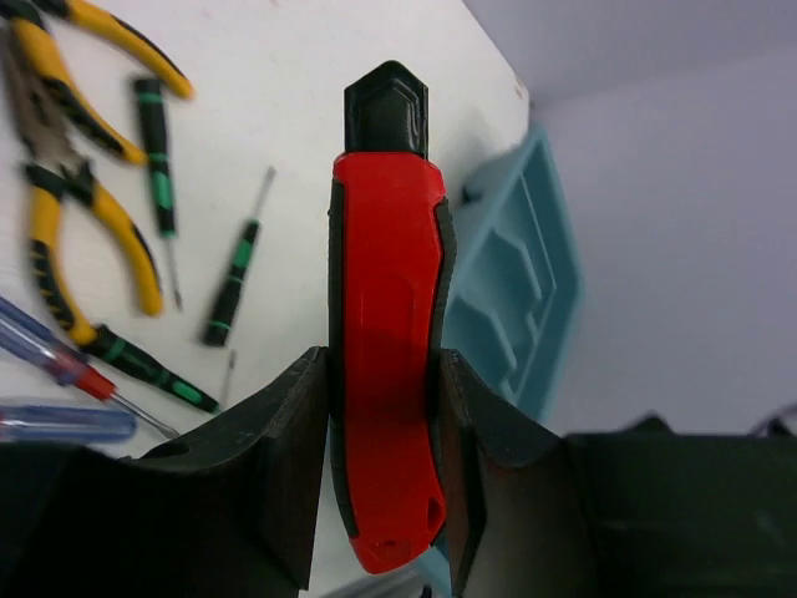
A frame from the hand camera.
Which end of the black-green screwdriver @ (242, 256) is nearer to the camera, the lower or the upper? the lower end
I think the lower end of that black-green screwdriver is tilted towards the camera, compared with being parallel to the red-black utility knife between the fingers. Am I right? yep
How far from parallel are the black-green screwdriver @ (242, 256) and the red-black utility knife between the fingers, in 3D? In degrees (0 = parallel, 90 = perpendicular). 40 degrees
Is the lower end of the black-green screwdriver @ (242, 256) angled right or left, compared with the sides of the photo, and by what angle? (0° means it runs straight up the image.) left by 18 degrees
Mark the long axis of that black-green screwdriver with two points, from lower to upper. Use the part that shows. (212, 346) and (272, 167)
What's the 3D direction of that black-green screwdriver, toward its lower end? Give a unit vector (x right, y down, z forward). (-0.15, 0.89, -0.43)
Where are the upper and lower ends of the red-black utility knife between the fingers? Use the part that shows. (382, 61) and (389, 572)
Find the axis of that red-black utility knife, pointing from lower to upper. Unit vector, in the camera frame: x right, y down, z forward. (-0.01, -0.97, -0.23)
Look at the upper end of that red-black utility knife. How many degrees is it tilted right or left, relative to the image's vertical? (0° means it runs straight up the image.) left by 1 degree
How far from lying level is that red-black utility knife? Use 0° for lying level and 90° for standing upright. 8 degrees
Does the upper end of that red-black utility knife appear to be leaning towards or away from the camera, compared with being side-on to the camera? towards the camera
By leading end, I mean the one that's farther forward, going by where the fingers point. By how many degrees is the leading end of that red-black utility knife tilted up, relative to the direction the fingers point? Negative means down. 53
